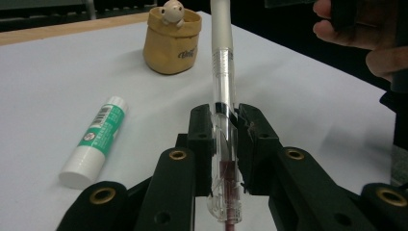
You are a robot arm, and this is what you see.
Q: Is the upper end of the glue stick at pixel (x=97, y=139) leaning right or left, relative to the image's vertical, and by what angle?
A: 27° right
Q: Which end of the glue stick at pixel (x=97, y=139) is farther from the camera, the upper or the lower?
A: the upper end
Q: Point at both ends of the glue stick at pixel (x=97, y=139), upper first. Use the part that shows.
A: (x=119, y=97) and (x=72, y=188)
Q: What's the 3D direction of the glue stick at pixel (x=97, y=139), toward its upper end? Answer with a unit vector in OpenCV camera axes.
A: [0.01, -0.68, 0.74]
